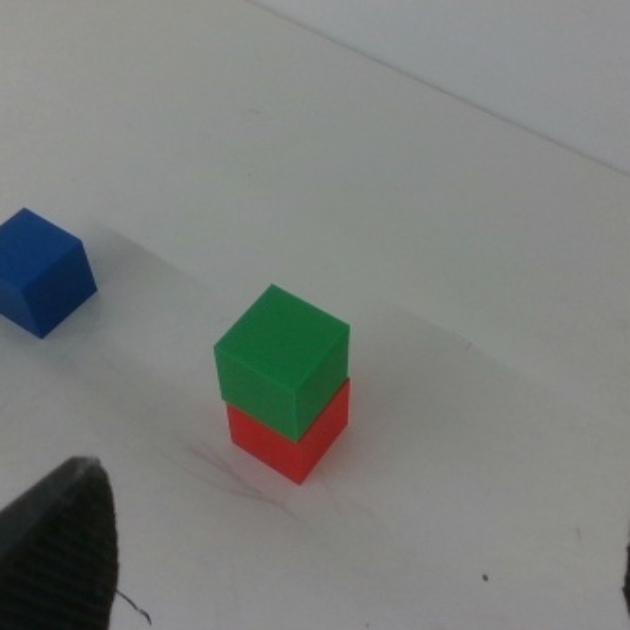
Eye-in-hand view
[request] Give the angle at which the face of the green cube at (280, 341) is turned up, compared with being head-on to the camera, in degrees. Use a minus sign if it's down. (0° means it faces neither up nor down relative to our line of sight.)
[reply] 32
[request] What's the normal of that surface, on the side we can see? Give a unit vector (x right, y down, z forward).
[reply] x=0.00, y=-0.56, z=-0.83
